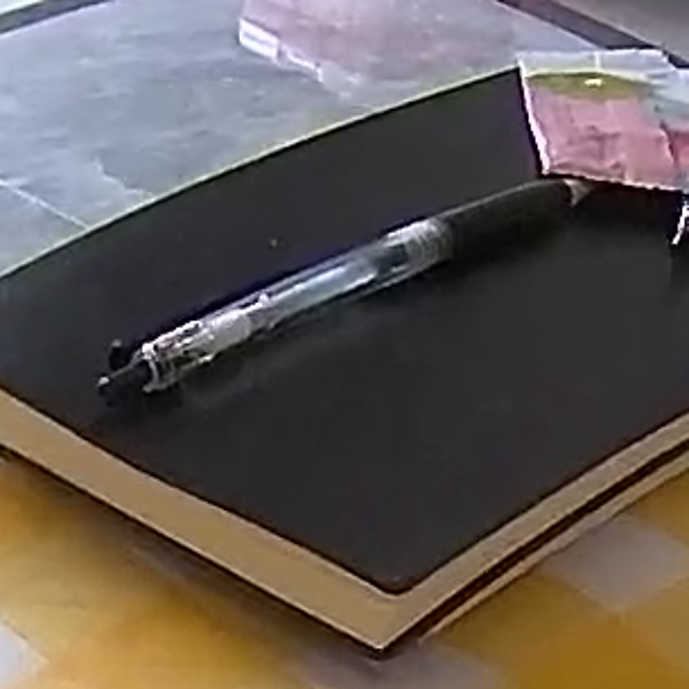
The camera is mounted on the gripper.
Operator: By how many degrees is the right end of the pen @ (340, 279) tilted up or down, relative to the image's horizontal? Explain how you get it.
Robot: Ends: right (588, 189); left (101, 389)
Result: 22 deg up
